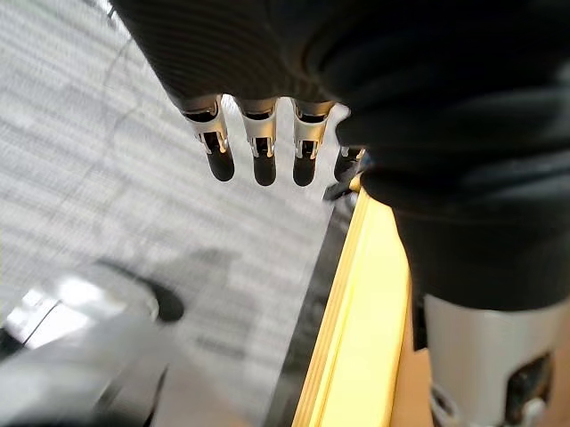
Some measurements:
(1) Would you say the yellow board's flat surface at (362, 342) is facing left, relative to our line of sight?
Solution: no
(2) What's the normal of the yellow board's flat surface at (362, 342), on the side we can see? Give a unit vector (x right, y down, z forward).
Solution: x=0.39, y=-0.24, z=-0.89
